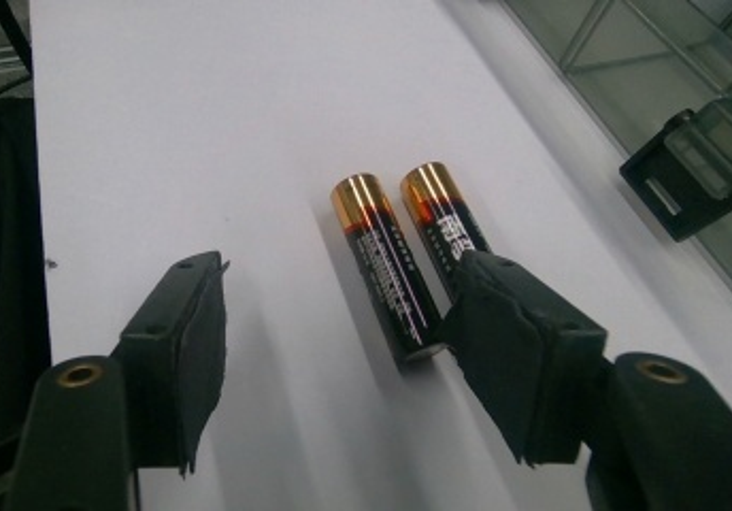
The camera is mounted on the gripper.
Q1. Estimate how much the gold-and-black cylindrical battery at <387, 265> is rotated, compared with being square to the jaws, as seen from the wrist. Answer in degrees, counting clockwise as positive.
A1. -22

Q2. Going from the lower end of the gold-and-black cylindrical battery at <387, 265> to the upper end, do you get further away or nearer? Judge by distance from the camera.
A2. Further away

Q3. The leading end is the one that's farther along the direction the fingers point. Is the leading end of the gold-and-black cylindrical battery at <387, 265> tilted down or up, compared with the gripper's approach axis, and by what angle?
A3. Up by 46 deg

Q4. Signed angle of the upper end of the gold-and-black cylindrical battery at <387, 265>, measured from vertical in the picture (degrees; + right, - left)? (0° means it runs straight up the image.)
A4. -22

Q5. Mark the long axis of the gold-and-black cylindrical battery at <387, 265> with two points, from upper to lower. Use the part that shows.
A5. <351, 176> and <424, 357>

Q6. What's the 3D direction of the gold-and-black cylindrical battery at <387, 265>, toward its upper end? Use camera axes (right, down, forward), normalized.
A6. x=-0.33, y=-0.86, z=0.38

